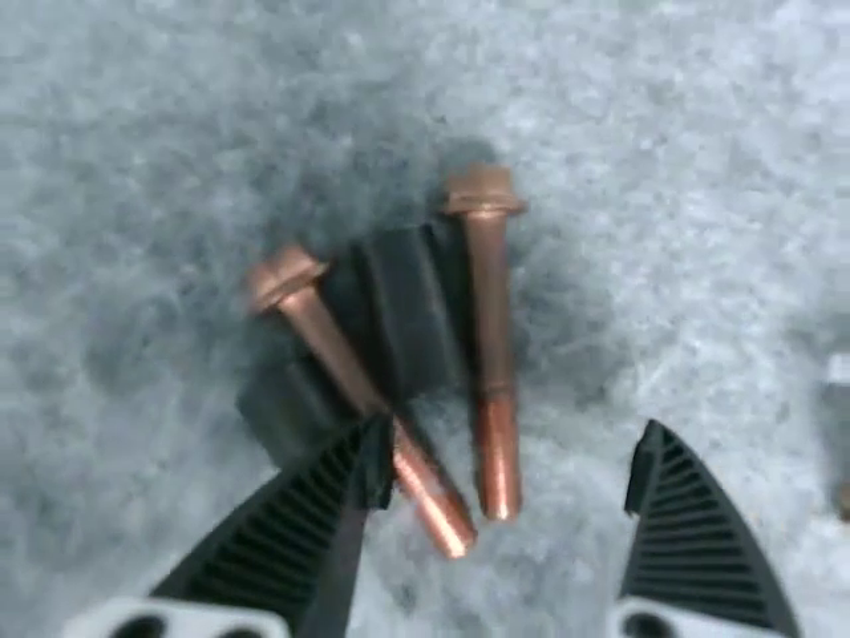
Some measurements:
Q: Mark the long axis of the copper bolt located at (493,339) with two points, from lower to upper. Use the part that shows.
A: (503,519) and (483,164)
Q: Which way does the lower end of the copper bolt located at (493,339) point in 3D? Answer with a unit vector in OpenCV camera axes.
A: [0.06, 1.00, 0.06]
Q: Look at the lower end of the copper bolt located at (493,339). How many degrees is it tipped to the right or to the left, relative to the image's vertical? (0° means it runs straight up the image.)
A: Right by 3 degrees
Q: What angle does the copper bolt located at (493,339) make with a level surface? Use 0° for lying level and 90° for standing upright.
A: 7 degrees
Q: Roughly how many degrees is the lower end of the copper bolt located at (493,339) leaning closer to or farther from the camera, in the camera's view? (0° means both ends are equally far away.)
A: Farther by 6 degrees
